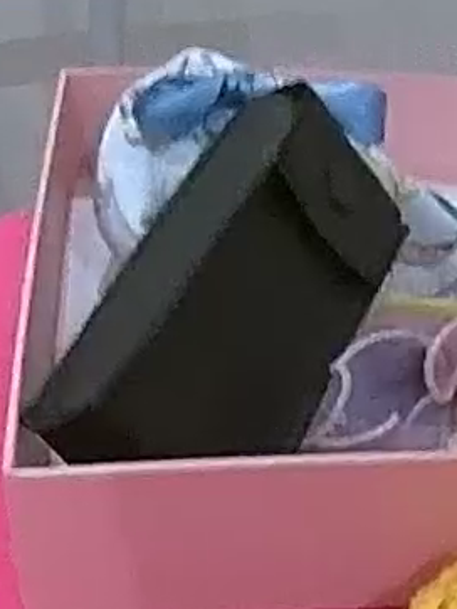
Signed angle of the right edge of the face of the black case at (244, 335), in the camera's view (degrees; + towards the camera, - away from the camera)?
-35
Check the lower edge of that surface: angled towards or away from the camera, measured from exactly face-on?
towards the camera
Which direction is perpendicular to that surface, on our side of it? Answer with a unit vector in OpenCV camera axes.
x=0.54, y=-0.26, z=-0.80
